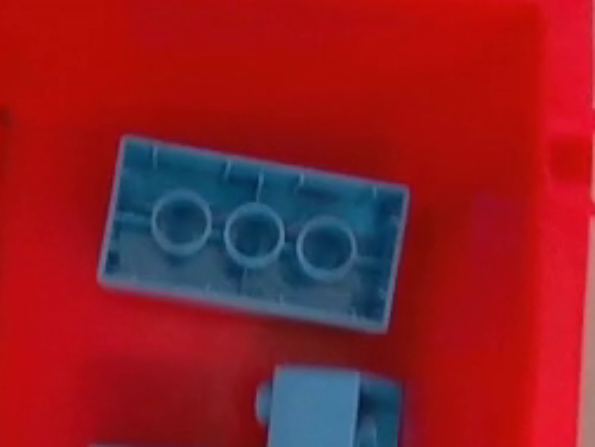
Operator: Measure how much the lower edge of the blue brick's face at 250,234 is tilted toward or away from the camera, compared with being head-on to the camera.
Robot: 2° toward
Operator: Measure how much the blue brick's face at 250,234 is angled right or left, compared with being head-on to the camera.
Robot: 5° right
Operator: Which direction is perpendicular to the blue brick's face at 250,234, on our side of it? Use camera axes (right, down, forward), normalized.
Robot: (0.14, -0.05, -0.99)
